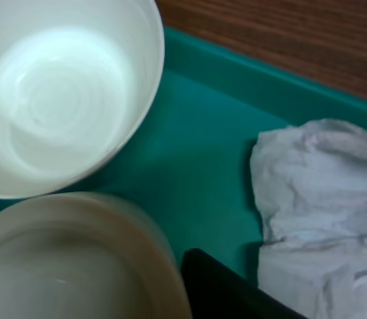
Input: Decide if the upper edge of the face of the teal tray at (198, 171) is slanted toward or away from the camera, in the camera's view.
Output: Away from the camera
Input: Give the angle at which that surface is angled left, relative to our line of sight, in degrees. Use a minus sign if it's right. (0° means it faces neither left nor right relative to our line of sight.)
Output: -8
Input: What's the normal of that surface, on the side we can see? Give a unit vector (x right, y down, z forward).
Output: [0.08, -0.20, -0.98]
